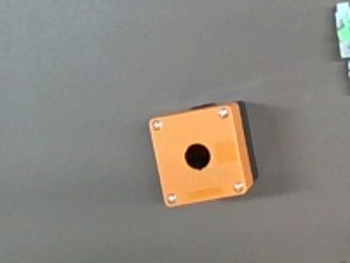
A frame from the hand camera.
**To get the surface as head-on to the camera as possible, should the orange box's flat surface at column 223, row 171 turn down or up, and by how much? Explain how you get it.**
Normal (right, down, forward): (-0.27, 0.12, -0.96)
Result: Turn it up by 10 degrees

